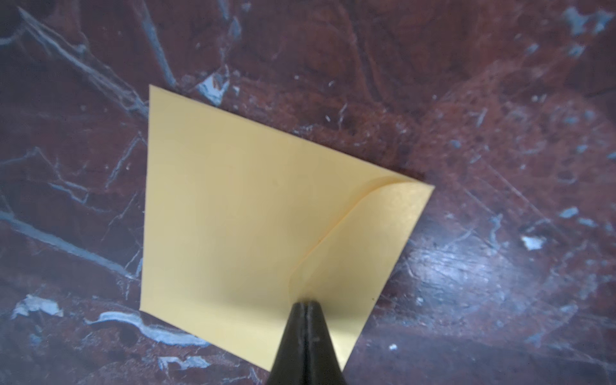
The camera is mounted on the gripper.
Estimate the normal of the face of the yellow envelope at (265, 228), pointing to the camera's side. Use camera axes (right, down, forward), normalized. [-0.21, 0.27, -0.94]
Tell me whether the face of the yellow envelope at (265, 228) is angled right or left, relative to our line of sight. left
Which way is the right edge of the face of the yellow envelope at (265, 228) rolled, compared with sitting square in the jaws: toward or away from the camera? toward the camera
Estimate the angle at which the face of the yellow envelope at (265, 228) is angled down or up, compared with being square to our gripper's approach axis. 11 deg up
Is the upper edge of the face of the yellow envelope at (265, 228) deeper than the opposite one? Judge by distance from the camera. nope
